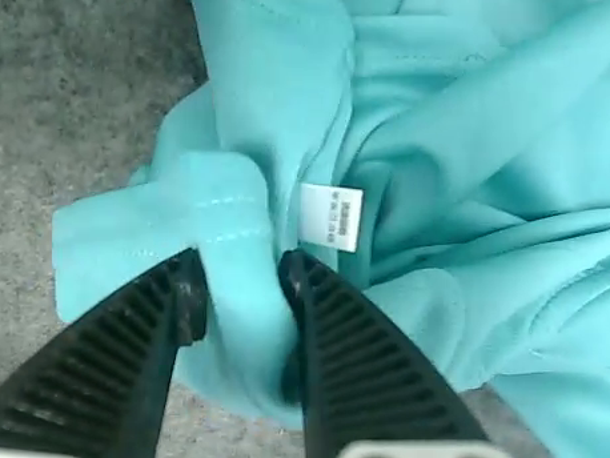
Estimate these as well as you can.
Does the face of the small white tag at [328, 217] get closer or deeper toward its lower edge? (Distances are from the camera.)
deeper
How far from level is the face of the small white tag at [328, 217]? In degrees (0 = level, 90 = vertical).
2°
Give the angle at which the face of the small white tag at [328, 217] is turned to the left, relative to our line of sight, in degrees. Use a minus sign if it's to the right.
-11
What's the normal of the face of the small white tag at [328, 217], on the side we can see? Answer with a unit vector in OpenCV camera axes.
[0.14, 0.37, -0.92]
